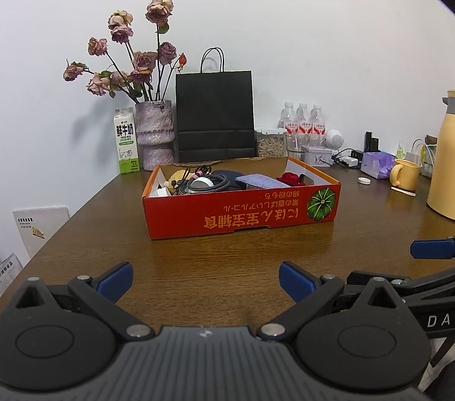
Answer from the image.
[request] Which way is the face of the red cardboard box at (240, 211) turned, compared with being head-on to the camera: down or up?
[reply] down
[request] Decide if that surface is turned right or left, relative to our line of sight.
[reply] right
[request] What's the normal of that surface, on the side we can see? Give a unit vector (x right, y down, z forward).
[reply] [0.18, 0.41, -0.89]
